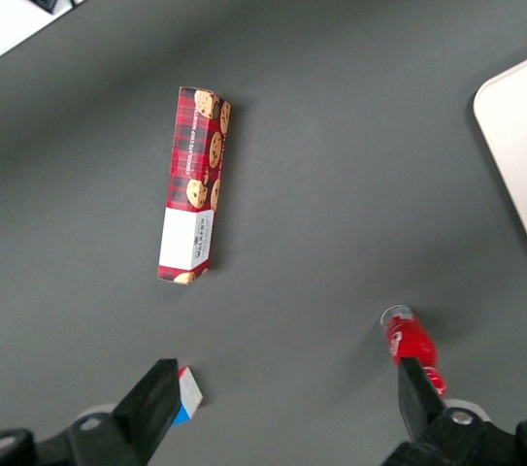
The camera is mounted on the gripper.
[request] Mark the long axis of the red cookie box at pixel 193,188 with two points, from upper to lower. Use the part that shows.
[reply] 207,90 and 180,283
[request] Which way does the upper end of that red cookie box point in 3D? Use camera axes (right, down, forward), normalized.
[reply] [0.15, -0.98, -0.11]
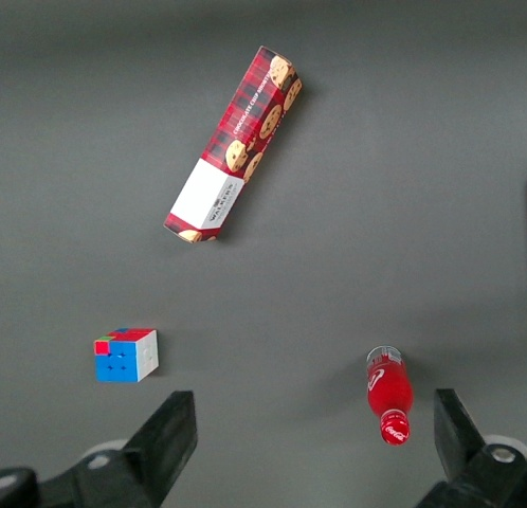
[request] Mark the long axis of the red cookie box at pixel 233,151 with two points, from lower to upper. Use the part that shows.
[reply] 184,240 and 285,58
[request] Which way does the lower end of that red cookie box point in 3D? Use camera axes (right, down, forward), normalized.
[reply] [-0.48, 0.86, 0.16]
